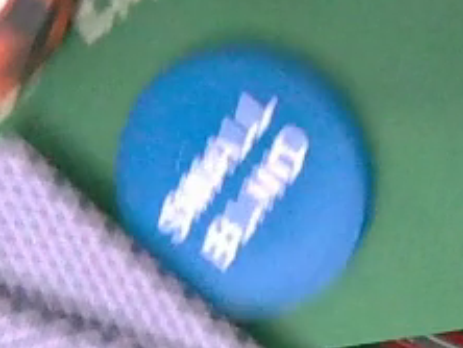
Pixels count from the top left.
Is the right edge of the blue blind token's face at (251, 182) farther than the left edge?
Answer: No
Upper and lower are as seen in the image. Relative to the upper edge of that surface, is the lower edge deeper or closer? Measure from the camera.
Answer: Deeper
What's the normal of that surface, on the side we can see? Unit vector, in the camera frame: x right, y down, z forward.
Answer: (-0.46, 0.17, -0.87)
